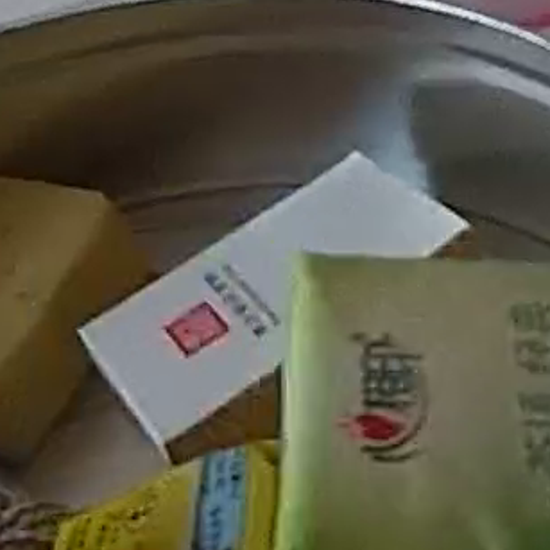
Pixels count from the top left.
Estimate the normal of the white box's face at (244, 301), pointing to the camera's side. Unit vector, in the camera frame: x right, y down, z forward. [-0.30, -0.64, -0.71]
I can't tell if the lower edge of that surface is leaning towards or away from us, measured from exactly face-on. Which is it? towards us
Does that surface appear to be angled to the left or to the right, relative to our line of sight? to the left
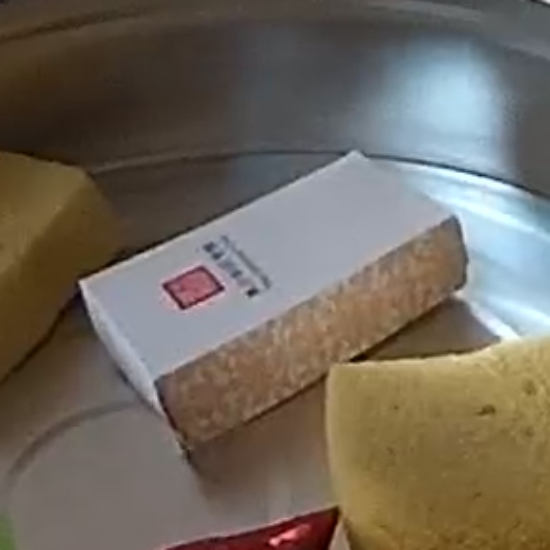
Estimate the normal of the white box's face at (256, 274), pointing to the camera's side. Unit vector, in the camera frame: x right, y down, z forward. [-0.22, -0.71, -0.68]
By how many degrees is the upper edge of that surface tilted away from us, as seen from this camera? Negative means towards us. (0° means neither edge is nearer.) 46
